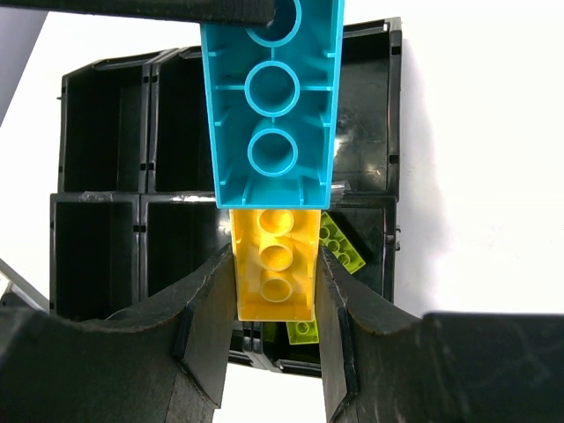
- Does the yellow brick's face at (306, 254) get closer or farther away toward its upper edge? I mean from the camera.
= Closer
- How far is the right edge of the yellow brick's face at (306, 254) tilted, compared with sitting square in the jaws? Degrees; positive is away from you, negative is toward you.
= 3
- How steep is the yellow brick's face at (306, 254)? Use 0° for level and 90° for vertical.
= 30°
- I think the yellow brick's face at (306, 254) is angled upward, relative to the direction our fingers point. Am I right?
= Yes
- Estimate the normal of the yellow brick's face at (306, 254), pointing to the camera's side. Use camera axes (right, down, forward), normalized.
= (0.03, 0.36, -0.93)
